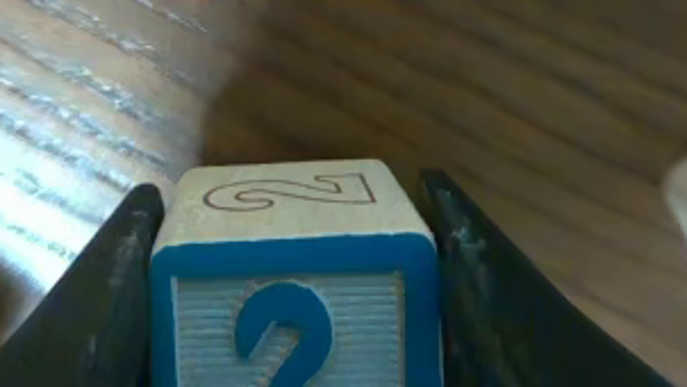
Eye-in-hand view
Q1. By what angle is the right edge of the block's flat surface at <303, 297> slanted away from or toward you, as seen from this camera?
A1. 3° away

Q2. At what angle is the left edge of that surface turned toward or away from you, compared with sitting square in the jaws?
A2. 1° toward

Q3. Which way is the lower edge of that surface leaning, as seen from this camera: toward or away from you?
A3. away

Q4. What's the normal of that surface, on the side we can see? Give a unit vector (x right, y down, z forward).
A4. (0.10, 0.26, -0.96)

